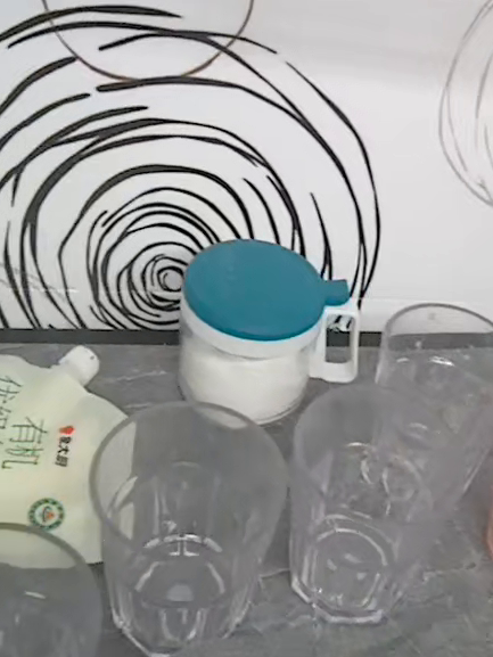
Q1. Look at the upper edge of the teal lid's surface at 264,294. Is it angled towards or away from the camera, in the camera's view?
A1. away

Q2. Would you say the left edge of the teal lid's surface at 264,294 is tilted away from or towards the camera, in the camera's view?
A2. towards

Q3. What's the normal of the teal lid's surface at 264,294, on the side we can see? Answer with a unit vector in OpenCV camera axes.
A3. [0.13, -0.69, -0.71]

